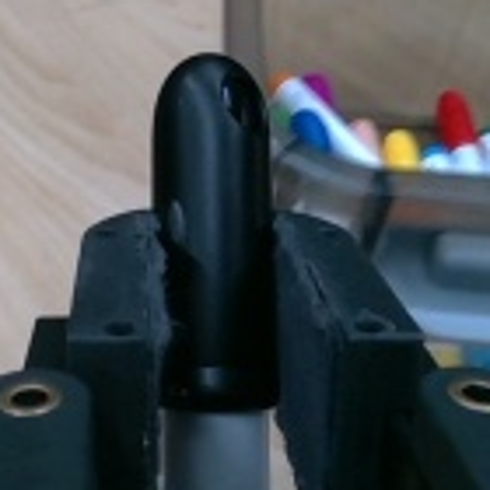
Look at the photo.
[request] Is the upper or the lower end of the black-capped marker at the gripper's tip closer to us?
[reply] lower
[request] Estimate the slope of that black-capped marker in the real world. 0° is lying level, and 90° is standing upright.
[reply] 31 degrees
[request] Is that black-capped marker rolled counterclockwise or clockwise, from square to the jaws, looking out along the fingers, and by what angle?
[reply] 0 degrees
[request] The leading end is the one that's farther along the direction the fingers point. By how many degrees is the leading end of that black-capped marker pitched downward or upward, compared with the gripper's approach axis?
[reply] 58 degrees up
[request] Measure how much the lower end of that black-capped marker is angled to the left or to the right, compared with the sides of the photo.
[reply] 1 degree right
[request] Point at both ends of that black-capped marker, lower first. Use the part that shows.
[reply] (221, 411) and (212, 53)
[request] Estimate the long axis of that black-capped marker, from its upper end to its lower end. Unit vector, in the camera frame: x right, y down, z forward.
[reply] [0.03, 0.98, -0.21]
